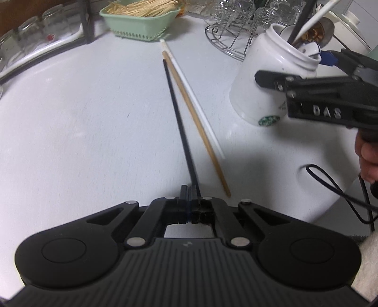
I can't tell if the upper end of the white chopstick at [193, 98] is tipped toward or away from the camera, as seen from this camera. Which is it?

Away from the camera.

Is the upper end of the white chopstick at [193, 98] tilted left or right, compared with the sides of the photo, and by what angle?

Left by 27 degrees.

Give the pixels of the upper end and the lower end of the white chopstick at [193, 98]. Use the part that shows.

[161, 38] and [224, 160]

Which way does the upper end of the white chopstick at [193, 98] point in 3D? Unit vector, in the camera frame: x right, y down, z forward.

[-0.36, -0.88, 0.32]

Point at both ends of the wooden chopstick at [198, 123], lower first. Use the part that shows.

[230, 197] and [163, 50]

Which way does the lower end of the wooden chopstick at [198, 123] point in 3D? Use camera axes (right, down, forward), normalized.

[0.34, 0.88, -0.33]

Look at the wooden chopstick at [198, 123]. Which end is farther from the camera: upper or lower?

The upper end.

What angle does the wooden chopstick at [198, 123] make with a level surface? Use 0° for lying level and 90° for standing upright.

0 degrees.

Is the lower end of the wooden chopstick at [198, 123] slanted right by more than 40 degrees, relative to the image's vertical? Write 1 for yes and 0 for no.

0

